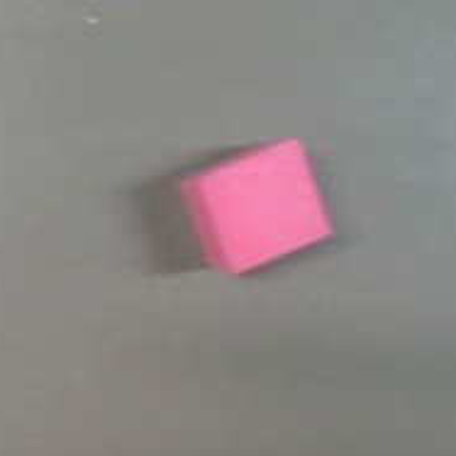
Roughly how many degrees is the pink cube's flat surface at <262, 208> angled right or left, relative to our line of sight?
right by 12 degrees
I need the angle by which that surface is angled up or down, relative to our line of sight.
down by 1 degree
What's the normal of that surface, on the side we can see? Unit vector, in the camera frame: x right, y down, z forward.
x=0.18, y=0.03, z=-0.98
